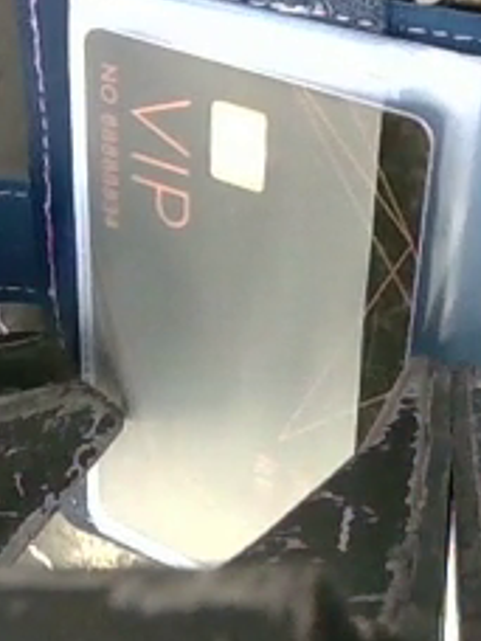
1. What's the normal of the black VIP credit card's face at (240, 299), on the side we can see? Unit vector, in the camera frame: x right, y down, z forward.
[-0.57, 0.35, -0.74]
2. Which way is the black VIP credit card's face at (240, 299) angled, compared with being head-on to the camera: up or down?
down
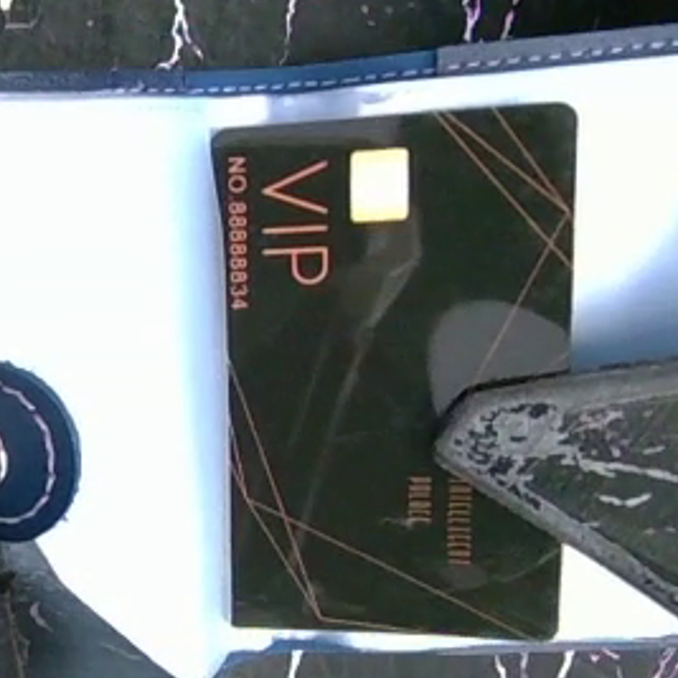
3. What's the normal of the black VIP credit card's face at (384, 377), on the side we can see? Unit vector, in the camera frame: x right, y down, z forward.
[0.13, 0.13, -0.98]
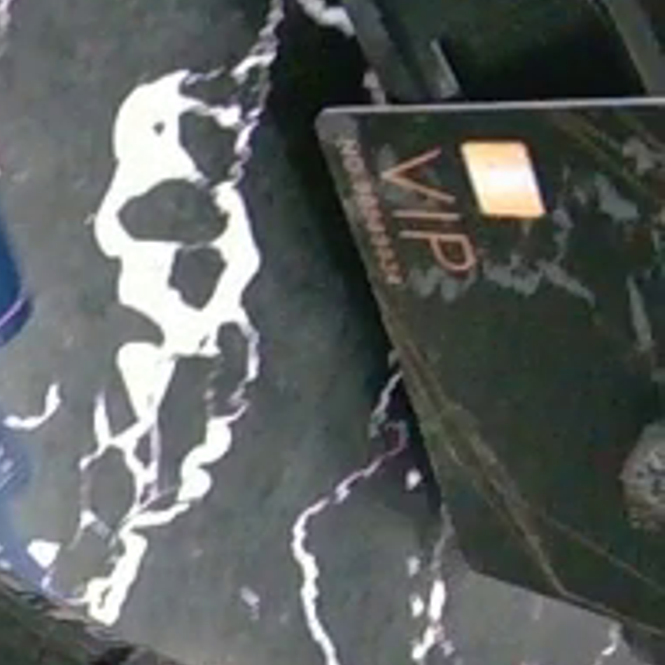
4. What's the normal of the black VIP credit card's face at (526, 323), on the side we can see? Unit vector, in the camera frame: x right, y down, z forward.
[-0.70, 0.47, -0.54]
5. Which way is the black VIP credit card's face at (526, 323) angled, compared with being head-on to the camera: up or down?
down
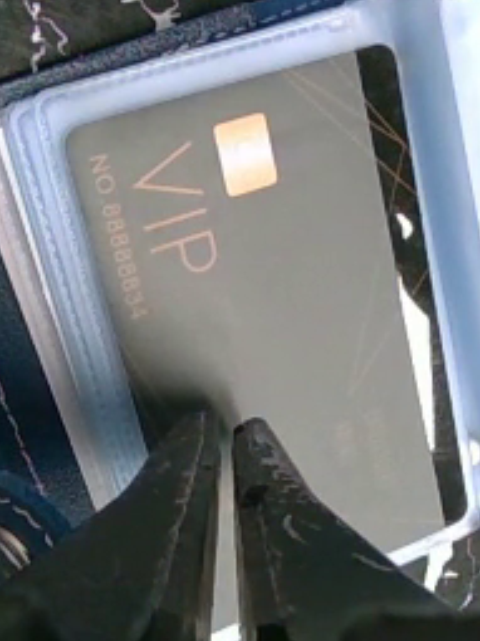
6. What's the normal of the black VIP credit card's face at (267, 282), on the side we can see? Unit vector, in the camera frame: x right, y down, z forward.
[0.38, 0.22, -0.90]
